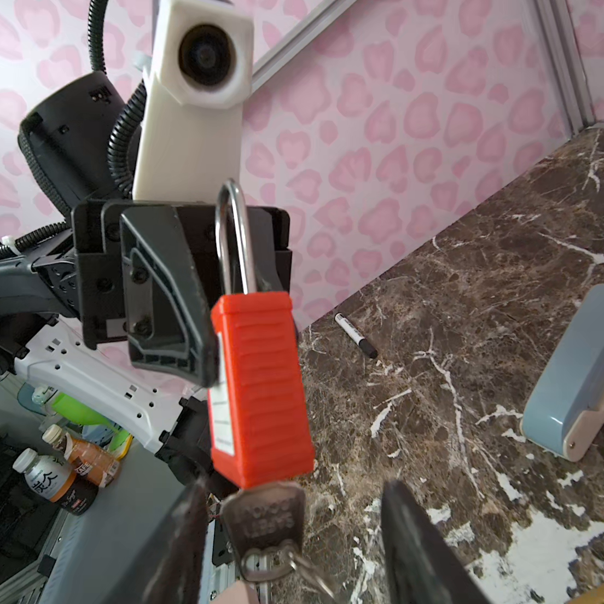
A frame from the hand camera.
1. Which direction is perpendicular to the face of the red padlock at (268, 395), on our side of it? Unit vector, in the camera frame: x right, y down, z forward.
x=0.32, y=-0.23, z=-0.92
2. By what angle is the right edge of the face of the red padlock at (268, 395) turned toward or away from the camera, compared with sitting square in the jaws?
16 degrees away
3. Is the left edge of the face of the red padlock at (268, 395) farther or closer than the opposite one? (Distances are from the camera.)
closer
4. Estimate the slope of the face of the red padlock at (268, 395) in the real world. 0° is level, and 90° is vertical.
67 degrees
